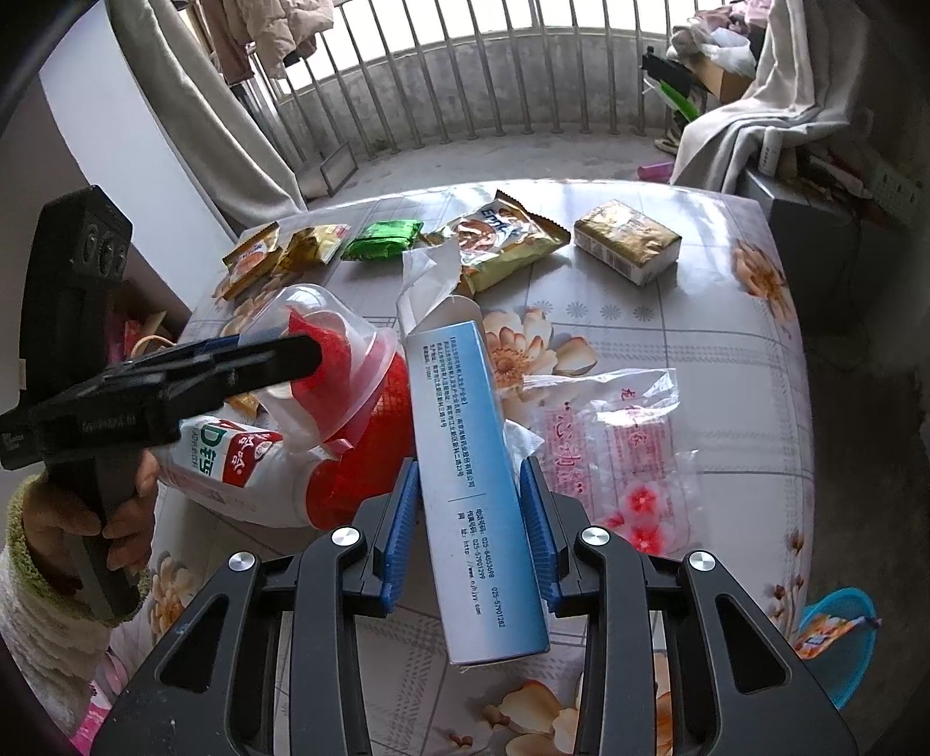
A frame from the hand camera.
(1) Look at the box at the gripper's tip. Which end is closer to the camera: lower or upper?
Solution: lower
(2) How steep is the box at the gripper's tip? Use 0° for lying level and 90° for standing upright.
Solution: 2°
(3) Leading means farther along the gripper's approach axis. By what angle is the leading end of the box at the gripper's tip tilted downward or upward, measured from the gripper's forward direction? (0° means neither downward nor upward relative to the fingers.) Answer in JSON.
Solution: {"direction": "up", "degrees": 40}
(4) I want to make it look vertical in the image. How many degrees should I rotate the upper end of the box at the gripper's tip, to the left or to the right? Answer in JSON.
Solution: {"turn": "right", "degrees": 9}
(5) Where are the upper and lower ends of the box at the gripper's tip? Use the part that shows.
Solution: x=445, y=322 and x=499, y=661
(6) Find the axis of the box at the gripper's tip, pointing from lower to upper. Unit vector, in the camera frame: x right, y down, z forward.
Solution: (-0.13, -0.80, 0.58)
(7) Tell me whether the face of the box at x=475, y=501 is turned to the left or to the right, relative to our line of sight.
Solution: left
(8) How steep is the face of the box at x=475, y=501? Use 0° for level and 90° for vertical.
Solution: 3°
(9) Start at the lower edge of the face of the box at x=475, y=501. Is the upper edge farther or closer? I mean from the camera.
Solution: farther
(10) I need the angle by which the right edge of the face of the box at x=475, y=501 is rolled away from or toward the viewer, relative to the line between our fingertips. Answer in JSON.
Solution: {"direction": "toward", "degrees": 10}
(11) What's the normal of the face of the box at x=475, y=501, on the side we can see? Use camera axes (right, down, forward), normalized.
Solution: (-0.20, -0.55, -0.81)
